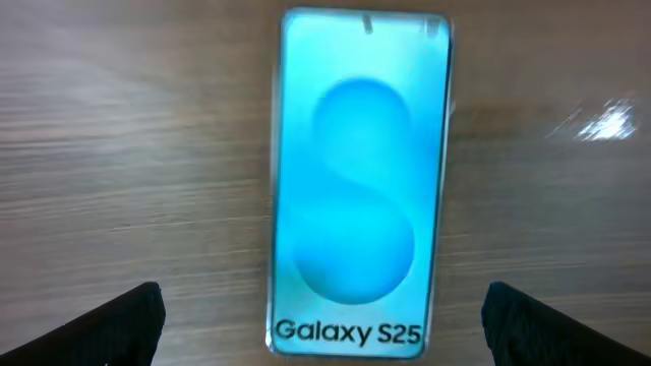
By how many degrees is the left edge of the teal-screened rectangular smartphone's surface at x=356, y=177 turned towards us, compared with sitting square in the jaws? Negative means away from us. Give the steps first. Normal (right, down, forward): (0.03, 0.08, -1.00)
Line between the fingertips: (1.00, 0.01, 0.00)
Result: 2
